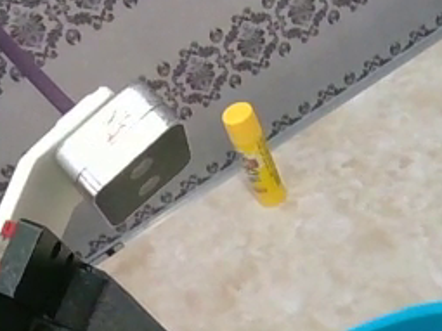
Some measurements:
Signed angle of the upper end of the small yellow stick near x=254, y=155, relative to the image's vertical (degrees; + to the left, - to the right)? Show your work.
Ends: upper x=233, y=103; lower x=275, y=206
Result: 22
